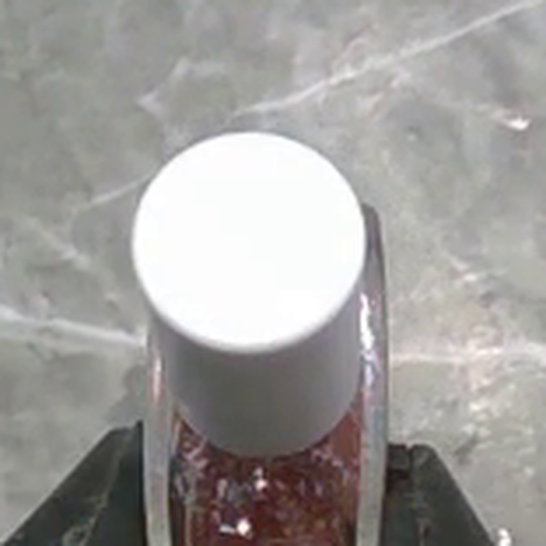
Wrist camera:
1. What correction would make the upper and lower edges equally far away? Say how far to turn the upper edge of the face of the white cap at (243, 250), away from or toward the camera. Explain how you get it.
Normal (right, down, forward): [-0.07, -0.29, -0.95]
Result: Turn it 18 deg toward the camera.
